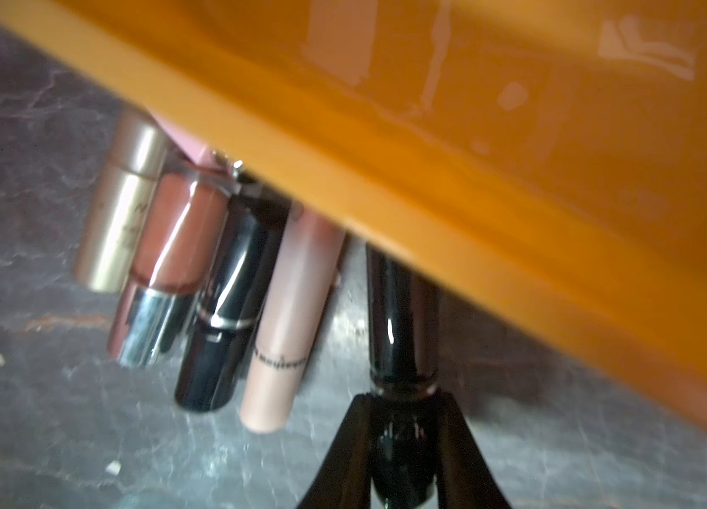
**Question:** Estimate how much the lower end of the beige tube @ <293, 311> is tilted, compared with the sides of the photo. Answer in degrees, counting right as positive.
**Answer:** -16

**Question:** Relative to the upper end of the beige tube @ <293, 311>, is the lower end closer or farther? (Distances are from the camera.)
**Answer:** Farther.

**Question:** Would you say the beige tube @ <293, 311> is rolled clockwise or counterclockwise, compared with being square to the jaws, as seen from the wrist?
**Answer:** Clockwise.

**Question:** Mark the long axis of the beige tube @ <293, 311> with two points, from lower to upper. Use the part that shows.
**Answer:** <258, 432> and <322, 211>

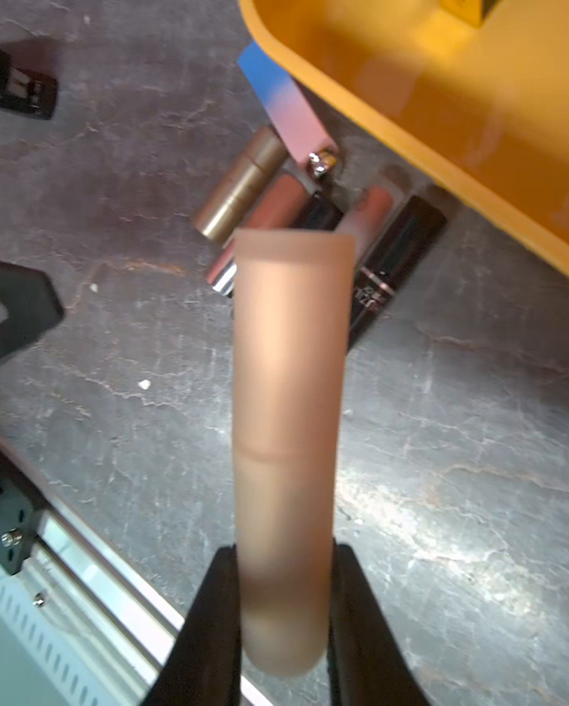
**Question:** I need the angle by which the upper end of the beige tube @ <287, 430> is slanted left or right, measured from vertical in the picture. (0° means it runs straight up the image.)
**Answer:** Right by 2°.

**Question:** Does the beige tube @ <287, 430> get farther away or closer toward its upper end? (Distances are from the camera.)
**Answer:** Closer.

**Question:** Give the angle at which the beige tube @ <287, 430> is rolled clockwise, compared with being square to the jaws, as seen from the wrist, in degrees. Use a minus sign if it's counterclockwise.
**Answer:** 2

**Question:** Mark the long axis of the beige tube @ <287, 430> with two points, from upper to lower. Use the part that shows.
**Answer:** <295, 230> and <278, 675>

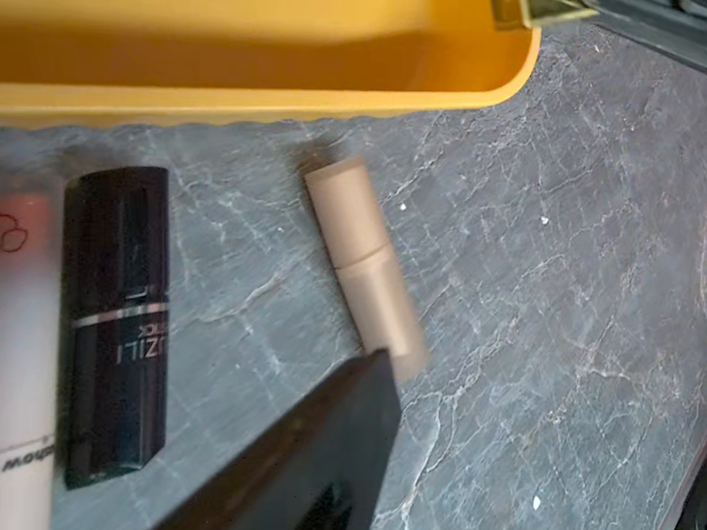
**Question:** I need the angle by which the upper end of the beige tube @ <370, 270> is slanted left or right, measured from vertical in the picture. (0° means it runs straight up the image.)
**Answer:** Left by 19°.

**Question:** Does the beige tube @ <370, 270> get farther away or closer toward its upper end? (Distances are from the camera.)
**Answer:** Closer.

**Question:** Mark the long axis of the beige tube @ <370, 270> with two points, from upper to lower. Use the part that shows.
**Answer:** <333, 163> and <408, 382>

